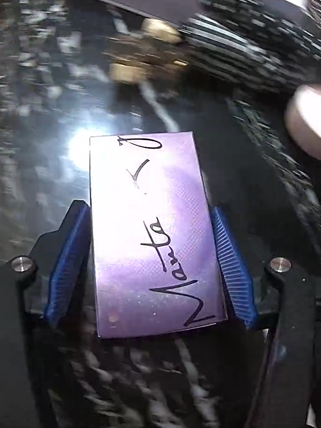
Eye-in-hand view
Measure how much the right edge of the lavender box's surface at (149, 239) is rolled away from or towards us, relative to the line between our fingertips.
Away by 3°.
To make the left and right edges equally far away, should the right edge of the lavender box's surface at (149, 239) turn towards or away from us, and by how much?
Turn it towards us by 5°.
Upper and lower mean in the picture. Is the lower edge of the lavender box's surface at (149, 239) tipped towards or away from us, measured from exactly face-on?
Towards.
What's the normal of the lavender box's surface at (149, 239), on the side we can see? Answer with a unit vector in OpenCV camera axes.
(0.11, -0.36, -0.93)
